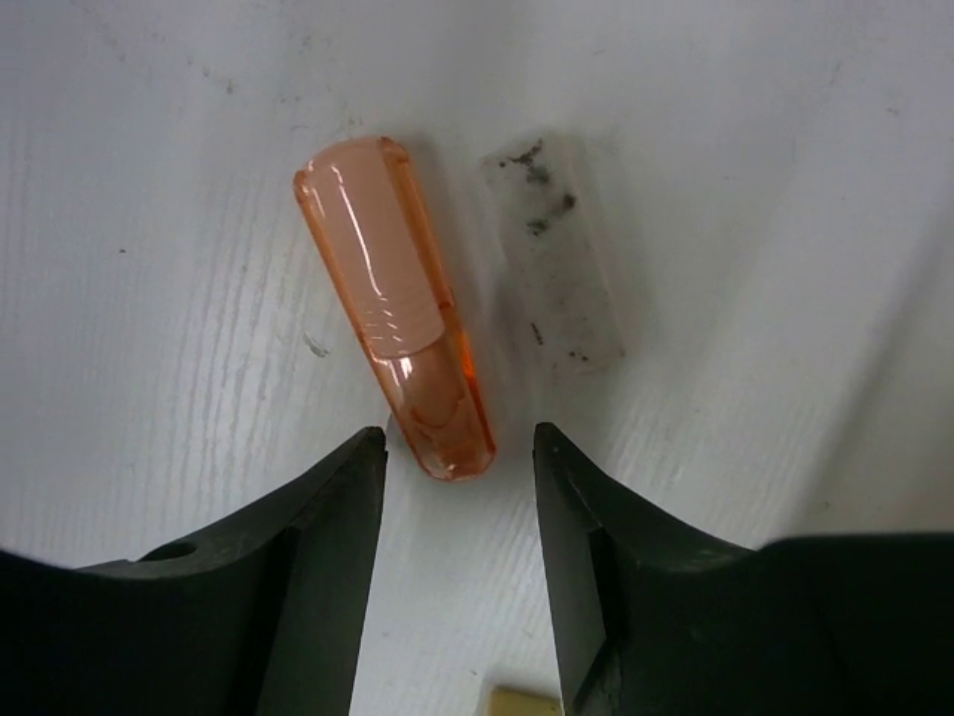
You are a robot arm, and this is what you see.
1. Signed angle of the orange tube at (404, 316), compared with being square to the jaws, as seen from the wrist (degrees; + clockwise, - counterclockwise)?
-21
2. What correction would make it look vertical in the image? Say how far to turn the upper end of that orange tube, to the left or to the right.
Turn it 20° right
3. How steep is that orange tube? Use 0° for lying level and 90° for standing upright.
1°
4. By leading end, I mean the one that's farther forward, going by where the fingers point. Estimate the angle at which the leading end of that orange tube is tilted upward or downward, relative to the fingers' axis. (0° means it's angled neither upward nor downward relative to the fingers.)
54° up
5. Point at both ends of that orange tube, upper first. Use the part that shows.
(341, 142) and (463, 480)
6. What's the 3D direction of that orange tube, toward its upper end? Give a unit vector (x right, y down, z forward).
(-0.31, -0.92, -0.22)
